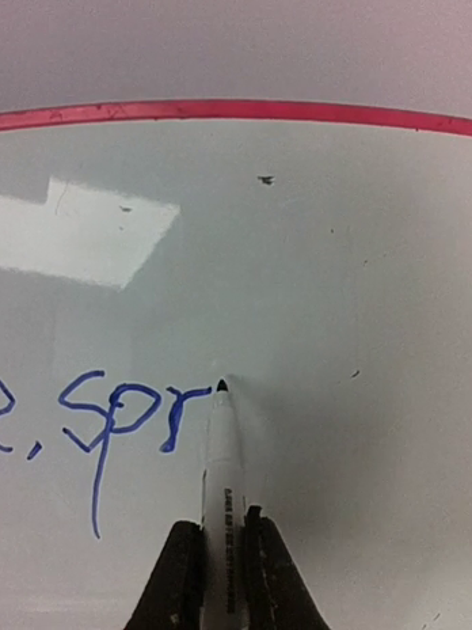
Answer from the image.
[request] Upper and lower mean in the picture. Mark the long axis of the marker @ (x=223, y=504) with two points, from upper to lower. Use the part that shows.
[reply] (x=221, y=379) and (x=226, y=629)
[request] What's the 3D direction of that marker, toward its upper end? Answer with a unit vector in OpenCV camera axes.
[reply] x=-0.04, y=-0.29, z=0.96
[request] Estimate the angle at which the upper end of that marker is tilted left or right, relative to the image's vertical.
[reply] 1° left
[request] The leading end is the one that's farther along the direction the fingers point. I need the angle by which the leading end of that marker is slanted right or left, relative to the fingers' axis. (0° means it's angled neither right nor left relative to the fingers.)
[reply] 0°
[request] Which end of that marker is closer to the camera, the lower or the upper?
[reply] the lower end
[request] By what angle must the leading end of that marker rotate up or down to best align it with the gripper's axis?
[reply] turn it 11° up
